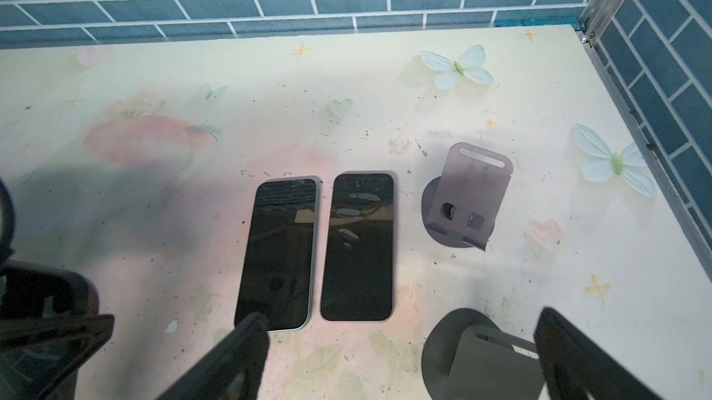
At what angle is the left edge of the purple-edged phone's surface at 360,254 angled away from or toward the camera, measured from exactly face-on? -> 9 degrees away from the camera
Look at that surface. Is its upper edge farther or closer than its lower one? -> farther
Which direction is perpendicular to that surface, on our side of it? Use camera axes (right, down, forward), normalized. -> [-0.17, -0.37, -0.91]
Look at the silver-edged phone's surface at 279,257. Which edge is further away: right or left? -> the left edge
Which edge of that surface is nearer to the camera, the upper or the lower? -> the lower edge
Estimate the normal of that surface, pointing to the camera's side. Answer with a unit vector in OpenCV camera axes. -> [-0.13, -0.38, -0.92]
